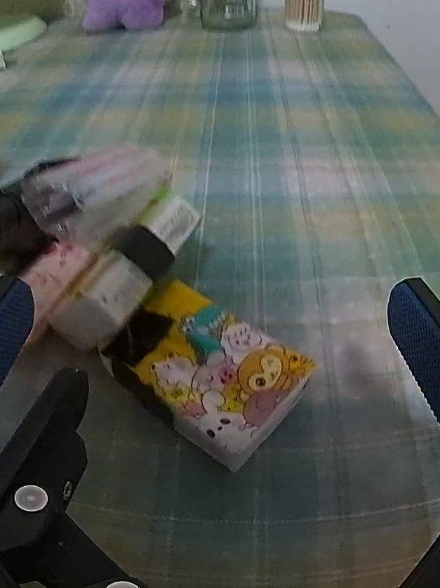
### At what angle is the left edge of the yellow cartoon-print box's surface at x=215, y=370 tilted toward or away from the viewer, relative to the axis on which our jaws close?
0°

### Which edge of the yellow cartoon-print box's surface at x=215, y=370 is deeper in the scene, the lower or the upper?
upper

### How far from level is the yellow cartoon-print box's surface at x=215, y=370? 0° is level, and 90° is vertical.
2°

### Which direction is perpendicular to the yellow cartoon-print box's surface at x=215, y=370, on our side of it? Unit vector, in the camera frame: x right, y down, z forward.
(0.01, -0.62, -0.79)

